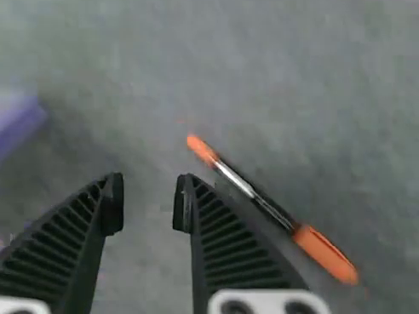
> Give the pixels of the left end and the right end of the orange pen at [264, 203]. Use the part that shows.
[187, 138] and [358, 281]
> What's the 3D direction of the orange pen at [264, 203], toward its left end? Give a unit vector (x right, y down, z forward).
x=-0.75, y=-0.63, z=0.18
